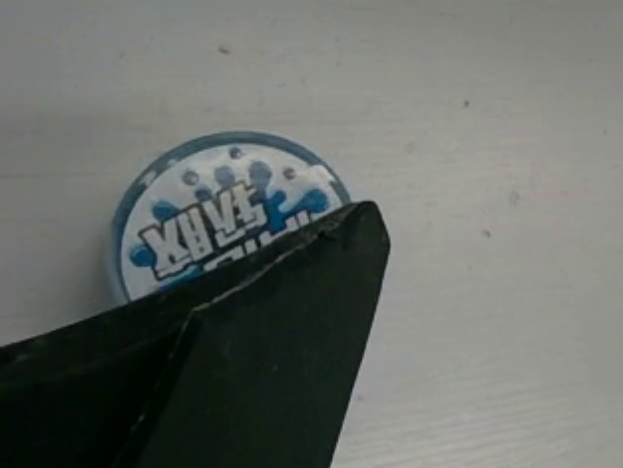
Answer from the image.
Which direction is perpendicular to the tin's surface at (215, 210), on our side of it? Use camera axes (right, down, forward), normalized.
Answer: [0.19, -0.07, -0.98]
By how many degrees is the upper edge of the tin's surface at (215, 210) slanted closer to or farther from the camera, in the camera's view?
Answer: Farther by 5°
